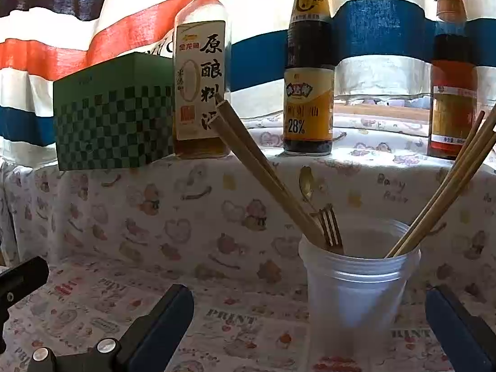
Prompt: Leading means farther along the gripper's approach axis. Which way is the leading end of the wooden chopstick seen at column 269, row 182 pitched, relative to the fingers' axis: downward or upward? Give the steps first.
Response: Ends: lower column 326, row 247; upper column 213, row 117
Axis, upper to lower (right, down, forward): [0.62, 0.66, 0.43]
Fingers: [0.22, -0.19, 0.96]
Result: downward

